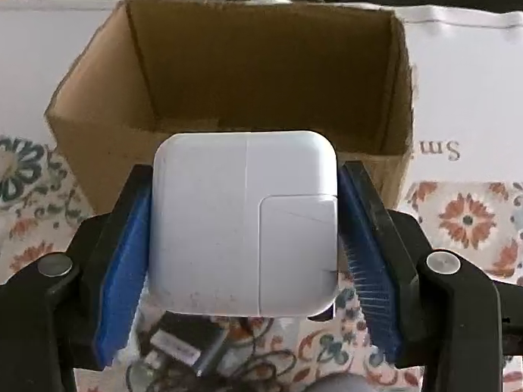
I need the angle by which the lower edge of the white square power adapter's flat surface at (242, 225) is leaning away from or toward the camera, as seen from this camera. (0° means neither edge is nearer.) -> 3° toward the camera
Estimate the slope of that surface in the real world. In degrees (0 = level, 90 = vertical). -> 28°
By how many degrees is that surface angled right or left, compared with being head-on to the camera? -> 7° left
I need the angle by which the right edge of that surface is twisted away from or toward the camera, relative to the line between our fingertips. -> 7° toward the camera
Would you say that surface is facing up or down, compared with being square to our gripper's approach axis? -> Up
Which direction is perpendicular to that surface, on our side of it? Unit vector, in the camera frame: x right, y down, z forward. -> [-0.08, -0.12, -0.99]
